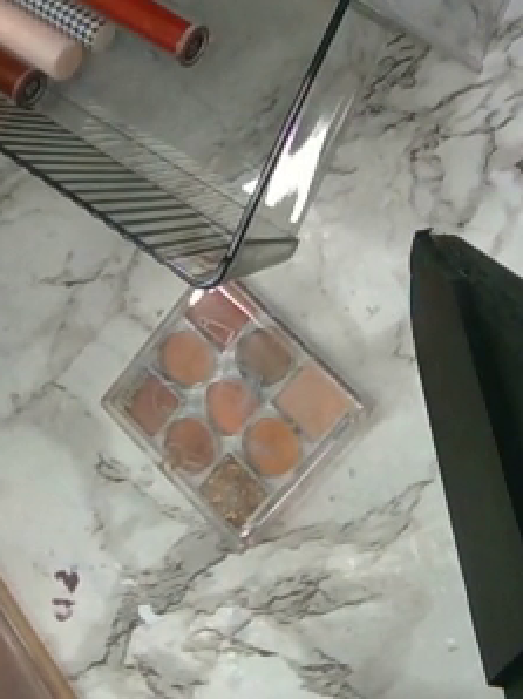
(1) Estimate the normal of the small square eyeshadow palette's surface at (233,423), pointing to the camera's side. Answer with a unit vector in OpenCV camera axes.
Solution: x=-0.32, y=0.24, z=-0.92
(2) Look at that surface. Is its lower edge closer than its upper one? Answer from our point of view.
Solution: No.
